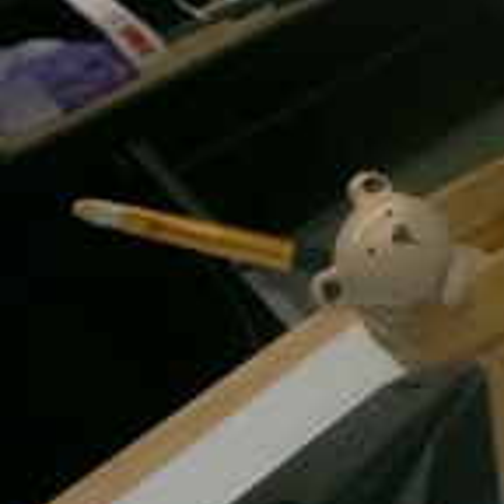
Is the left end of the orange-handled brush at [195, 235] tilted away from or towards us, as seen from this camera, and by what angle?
0 degrees
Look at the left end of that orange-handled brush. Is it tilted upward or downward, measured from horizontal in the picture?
Up
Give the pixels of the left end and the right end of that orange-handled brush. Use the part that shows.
[74, 207] and [297, 259]
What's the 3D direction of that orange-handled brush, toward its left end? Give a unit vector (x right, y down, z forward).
[-0.97, -0.23, -0.06]
